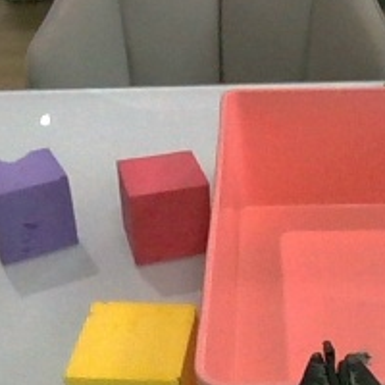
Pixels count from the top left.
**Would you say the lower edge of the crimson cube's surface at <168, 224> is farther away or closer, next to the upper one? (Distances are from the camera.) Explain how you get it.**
Normal (right, down, forward): x=0.20, y=0.51, z=-0.83
Result: Farther away

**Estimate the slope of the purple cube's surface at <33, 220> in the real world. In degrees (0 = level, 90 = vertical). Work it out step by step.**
Normal (right, down, forward): x=0.41, y=0.50, z=-0.76
Up: x=-0.06, y=-0.86, z=-0.50
Result: 86°

